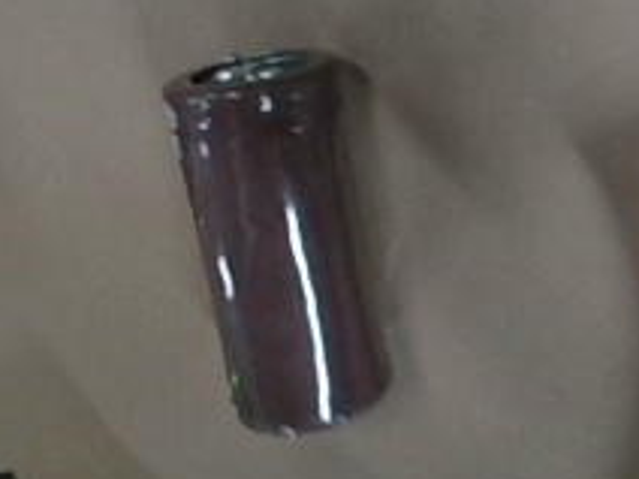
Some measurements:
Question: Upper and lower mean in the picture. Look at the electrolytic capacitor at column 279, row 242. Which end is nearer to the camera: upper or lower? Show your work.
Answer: Ends: upper column 248, row 56; lower column 312, row 432
Axis, lower to upper (right, down, forward): (-0.16, -0.94, -0.30)
Result: Upper.

